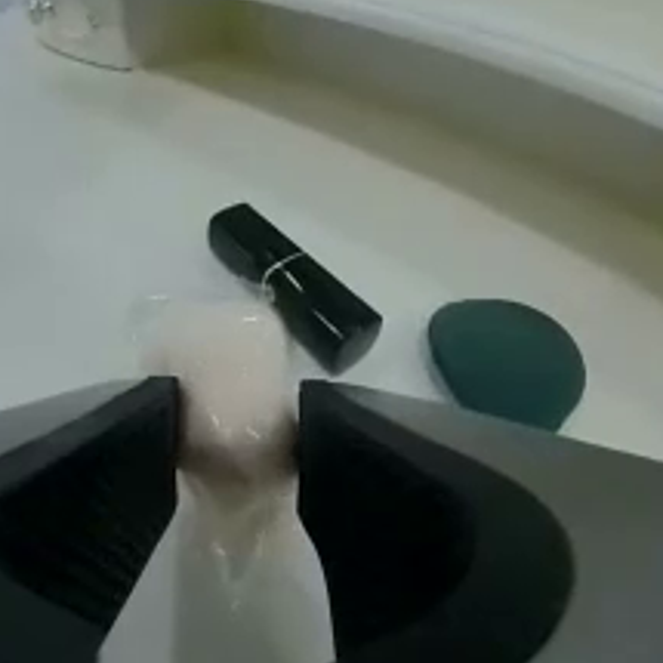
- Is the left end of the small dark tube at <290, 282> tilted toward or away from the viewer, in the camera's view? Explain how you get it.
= Ends: left <217, 213>; right <366, 352>
Axis, right to left (right, down, forward): [-0.69, -0.64, 0.34]
Result: Away
